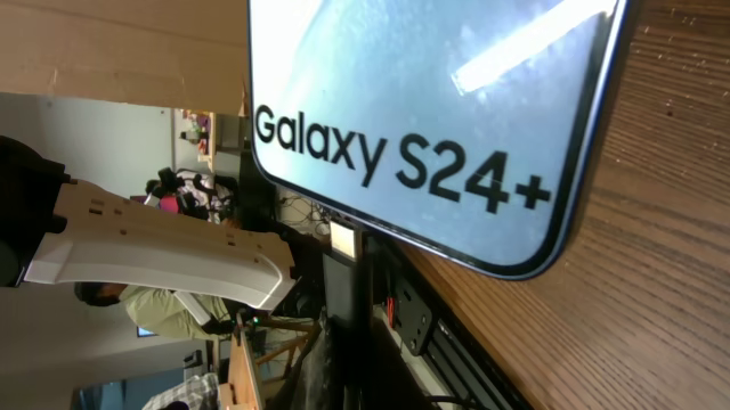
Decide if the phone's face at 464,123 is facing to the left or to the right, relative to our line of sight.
Left.

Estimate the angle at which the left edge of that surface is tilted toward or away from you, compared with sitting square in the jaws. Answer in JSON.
{"direction": "away", "degrees": 39}

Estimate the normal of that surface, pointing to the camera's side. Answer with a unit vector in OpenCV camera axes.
[-0.63, 0.11, -0.77]

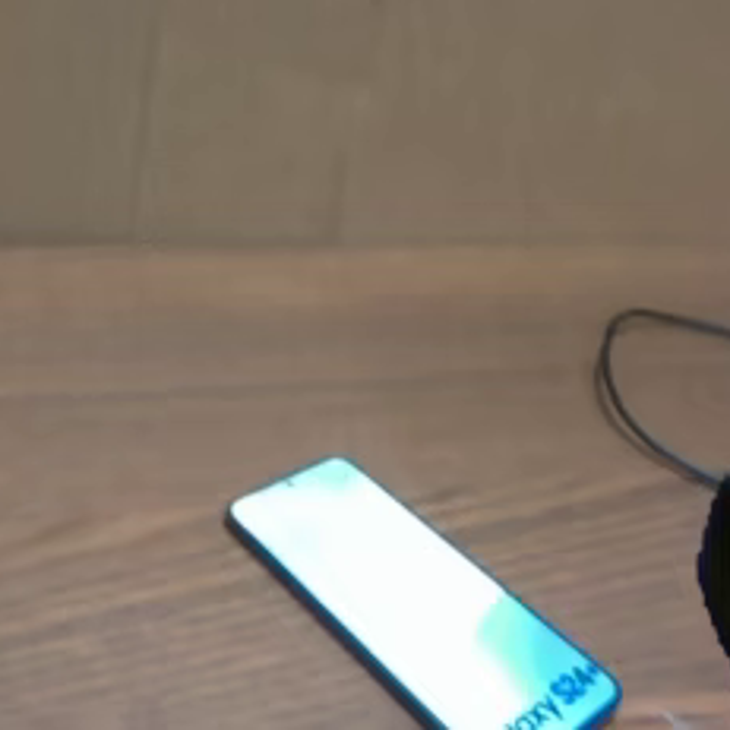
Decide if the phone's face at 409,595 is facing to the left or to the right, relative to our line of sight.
Right.

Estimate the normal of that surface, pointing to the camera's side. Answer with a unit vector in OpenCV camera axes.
[0.19, -0.82, -0.55]

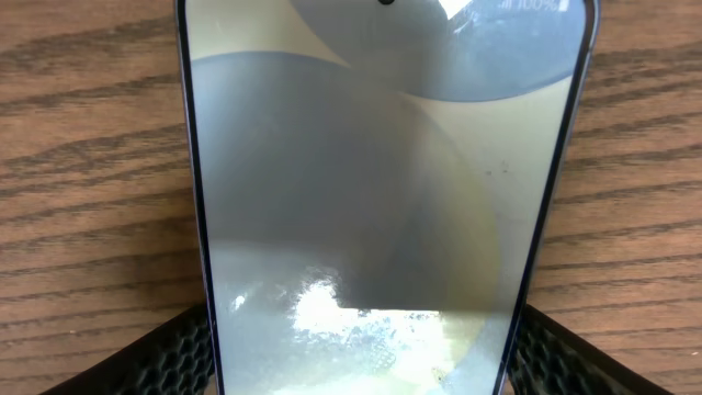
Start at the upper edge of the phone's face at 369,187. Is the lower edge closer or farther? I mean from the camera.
Farther.

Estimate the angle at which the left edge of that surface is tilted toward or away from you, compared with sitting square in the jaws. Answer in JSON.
{"direction": "none", "degrees": 0}

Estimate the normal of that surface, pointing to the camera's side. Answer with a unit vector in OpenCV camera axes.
[-0.01, 0.35, -0.94]

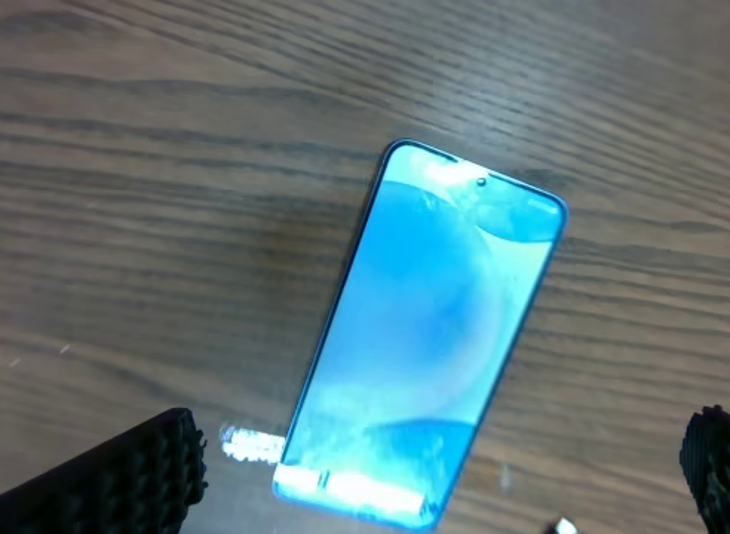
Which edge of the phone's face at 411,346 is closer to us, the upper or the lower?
The upper edge.

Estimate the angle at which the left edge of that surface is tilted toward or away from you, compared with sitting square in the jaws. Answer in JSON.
{"direction": "toward", "degrees": 5}

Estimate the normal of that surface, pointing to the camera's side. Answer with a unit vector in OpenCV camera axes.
[-0.06, 0.20, -0.98]

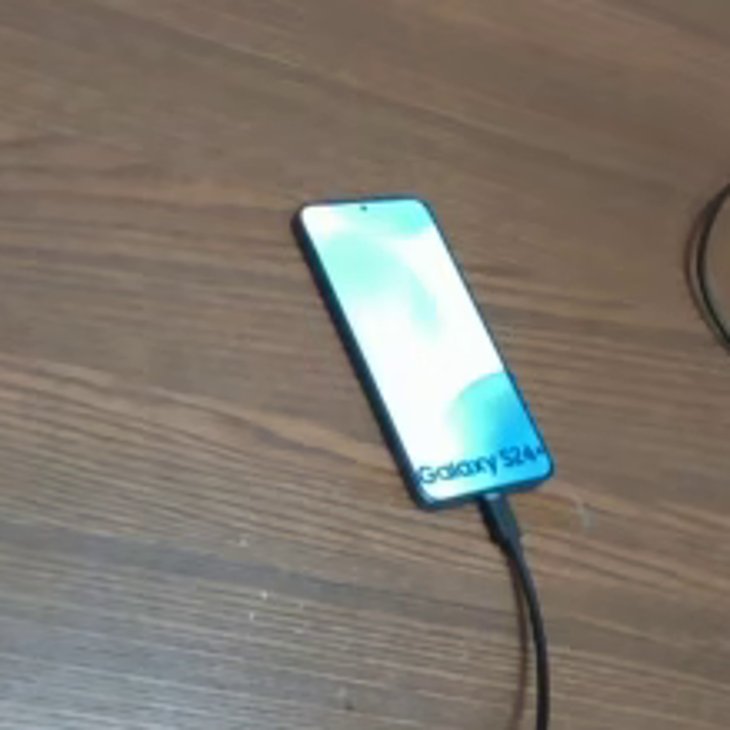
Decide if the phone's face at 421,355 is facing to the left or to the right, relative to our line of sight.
Right.

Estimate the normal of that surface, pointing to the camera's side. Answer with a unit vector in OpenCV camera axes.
[0.42, -0.53, -0.73]

